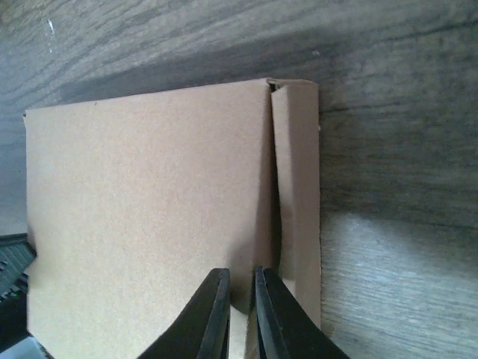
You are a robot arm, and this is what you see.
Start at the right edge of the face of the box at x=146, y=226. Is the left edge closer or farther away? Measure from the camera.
farther away

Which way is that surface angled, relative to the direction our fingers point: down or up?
up

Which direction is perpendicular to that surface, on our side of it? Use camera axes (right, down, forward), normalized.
x=-0.58, y=0.03, z=-0.81

